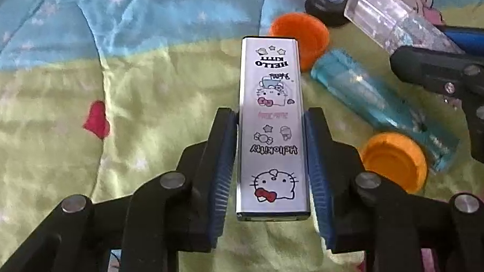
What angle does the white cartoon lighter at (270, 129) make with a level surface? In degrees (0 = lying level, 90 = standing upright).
1 deg
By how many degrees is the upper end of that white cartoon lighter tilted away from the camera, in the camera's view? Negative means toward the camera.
28
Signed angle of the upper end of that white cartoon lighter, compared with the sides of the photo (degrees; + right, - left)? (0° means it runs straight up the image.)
0
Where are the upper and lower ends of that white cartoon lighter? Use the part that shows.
(270, 36) and (271, 220)
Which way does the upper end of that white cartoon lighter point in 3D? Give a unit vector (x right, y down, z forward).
(0.05, -0.91, 0.42)
